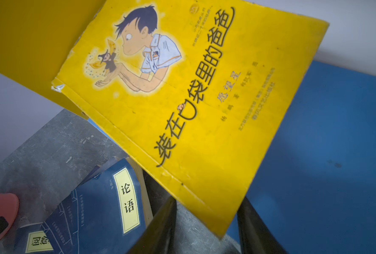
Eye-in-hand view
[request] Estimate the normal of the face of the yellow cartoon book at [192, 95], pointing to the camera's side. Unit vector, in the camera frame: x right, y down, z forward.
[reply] [-0.35, -0.21, -0.91]
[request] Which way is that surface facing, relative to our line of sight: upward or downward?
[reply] Up.
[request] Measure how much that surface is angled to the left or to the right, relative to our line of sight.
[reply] Left by 20°.
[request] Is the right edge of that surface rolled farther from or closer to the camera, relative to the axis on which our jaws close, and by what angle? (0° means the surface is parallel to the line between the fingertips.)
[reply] Closer by 14°.
